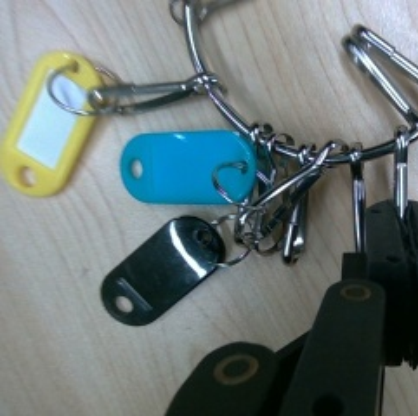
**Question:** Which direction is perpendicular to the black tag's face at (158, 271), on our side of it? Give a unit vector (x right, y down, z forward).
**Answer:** (-0.36, 0.18, -0.91)

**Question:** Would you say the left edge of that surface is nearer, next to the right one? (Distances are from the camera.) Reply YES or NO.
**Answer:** NO

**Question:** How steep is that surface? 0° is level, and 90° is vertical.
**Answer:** 2 degrees

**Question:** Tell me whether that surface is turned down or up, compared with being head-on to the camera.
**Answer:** down

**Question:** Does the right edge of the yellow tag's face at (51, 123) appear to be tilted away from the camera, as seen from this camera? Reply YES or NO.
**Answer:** NO

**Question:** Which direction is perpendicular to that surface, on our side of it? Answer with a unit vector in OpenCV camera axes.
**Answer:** (-0.37, 0.15, -0.92)

